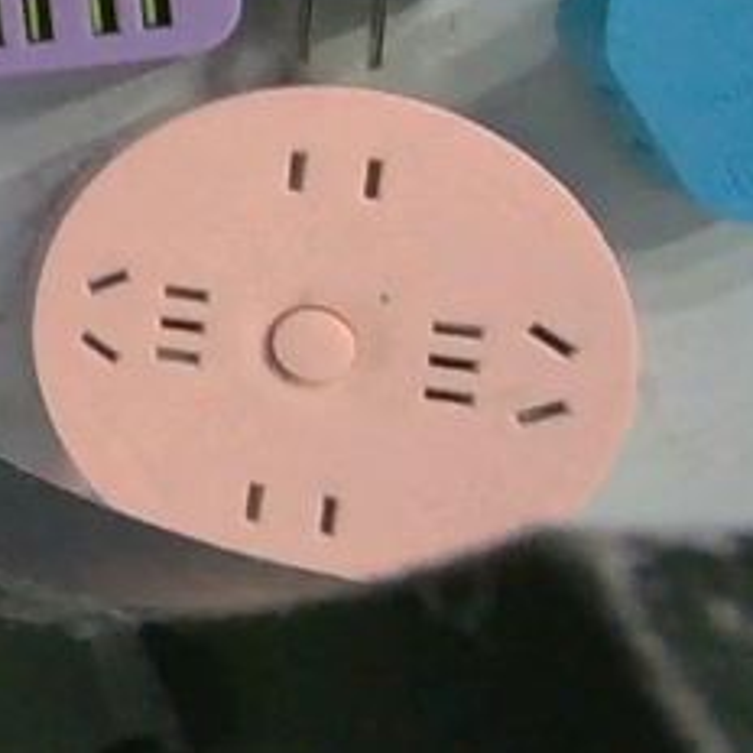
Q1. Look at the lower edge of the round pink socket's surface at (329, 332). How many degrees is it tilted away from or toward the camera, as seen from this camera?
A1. 9° away from the camera.

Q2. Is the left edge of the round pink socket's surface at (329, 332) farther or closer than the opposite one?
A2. Closer.

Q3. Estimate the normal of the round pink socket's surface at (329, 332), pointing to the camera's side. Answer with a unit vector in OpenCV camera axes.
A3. (0.21, 0.18, -0.96)

